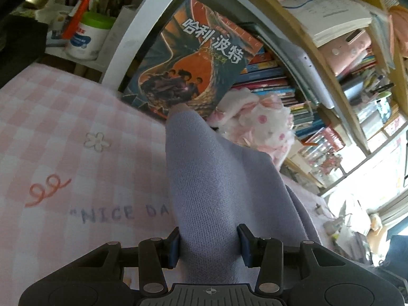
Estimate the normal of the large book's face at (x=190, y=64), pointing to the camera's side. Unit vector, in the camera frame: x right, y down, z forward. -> [0.10, 0.41, -0.91]
